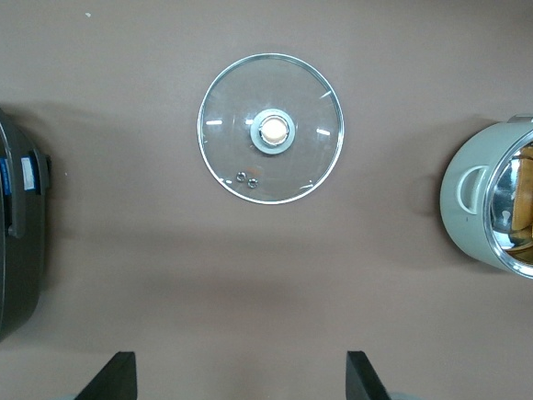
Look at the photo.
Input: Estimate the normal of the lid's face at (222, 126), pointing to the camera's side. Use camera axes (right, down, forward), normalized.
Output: x=0.08, y=0.12, z=-0.99
